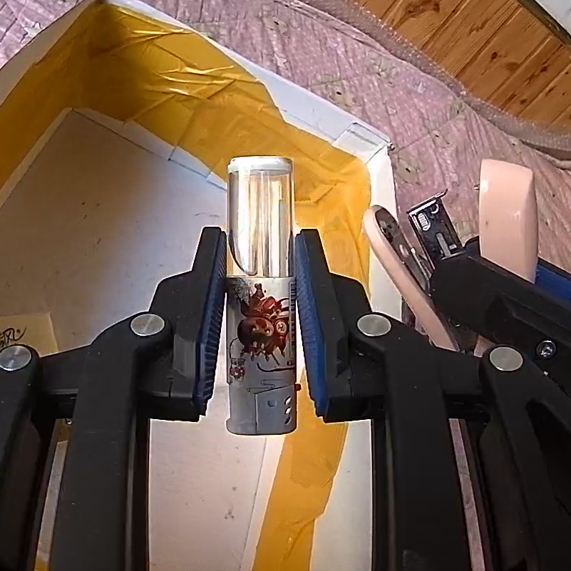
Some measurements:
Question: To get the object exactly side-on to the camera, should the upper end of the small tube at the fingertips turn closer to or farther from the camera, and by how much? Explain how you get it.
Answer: Ends: upper (260, 156); lower (263, 434)
Axis, lower to upper (right, down, forward): (-0.02, -1.00, -0.05)
Result: turn it 5° farther from the camera

